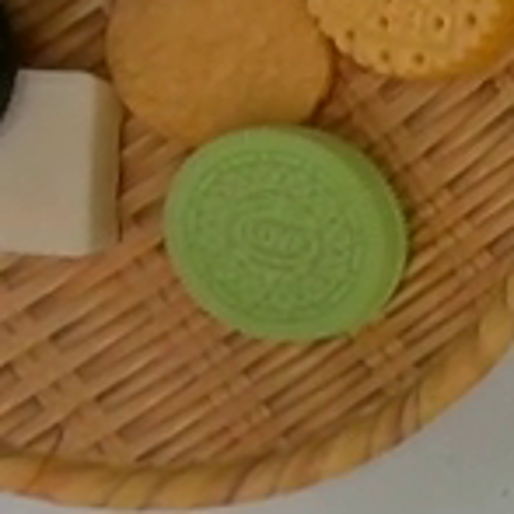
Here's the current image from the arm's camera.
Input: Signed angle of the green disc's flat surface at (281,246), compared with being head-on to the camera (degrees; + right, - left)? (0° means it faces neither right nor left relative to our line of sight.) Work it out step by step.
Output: Normal (right, down, forward): (-0.47, 0.21, -0.86)
Result: -28
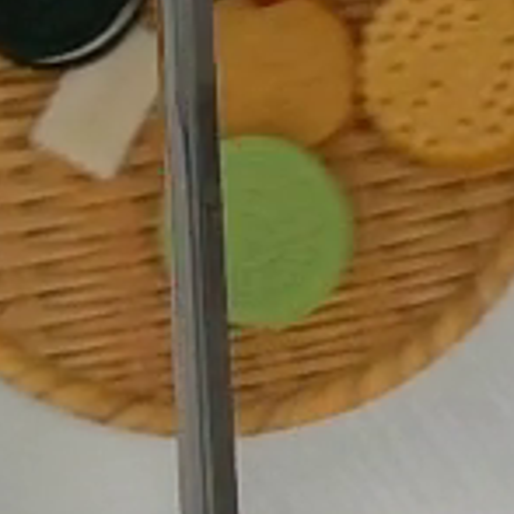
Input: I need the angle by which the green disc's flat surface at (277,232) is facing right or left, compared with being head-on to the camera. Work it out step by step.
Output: Normal (right, down, forward): (-0.13, -0.03, -0.99)
Result: left by 7 degrees
